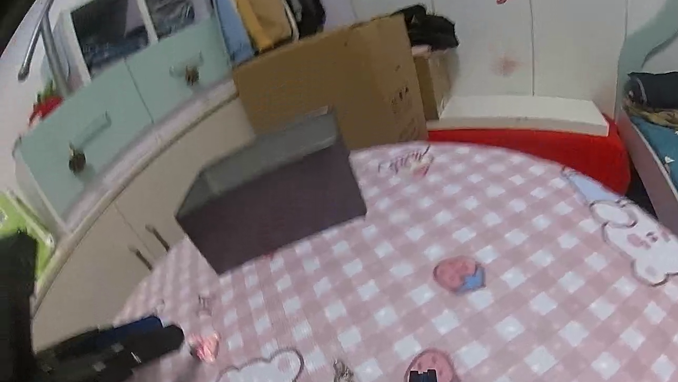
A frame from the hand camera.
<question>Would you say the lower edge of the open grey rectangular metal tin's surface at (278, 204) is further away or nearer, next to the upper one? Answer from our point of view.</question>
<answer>further away</answer>
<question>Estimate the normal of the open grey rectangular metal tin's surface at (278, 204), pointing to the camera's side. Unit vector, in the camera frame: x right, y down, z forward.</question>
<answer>(0.09, 0.47, -0.88)</answer>
